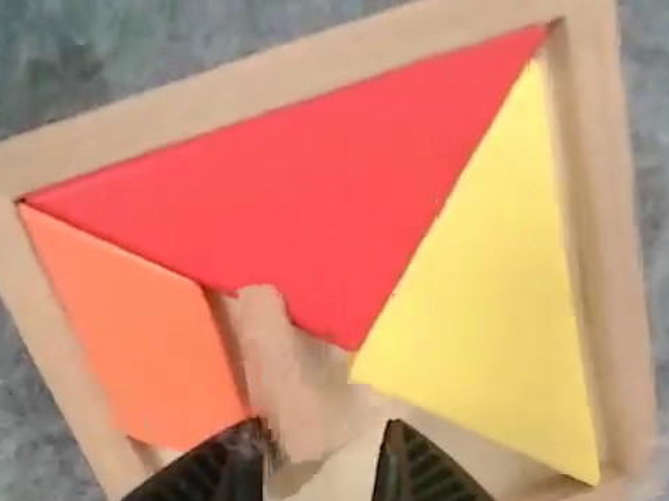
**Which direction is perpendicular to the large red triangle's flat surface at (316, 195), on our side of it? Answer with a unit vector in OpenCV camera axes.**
[0.20, 0.22, -0.96]

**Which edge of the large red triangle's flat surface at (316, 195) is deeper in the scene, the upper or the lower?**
Lower

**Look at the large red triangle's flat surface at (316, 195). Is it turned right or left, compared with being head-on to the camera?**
Right

